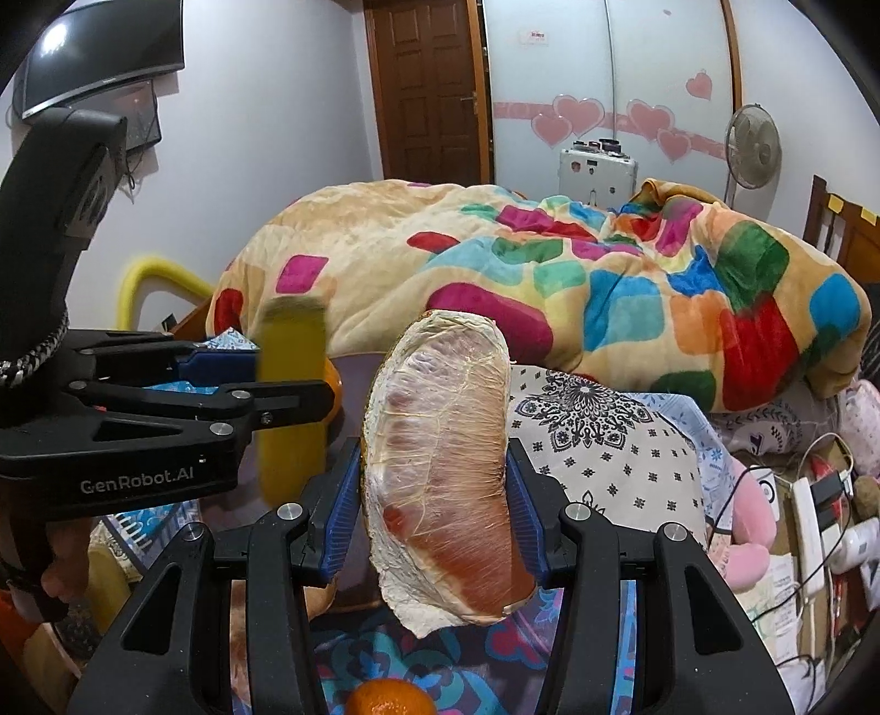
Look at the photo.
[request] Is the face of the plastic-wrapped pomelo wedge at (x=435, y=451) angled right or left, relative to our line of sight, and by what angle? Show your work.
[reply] Normal (right, down, forward): [0.05, -0.40, -0.91]
Result: right by 2 degrees
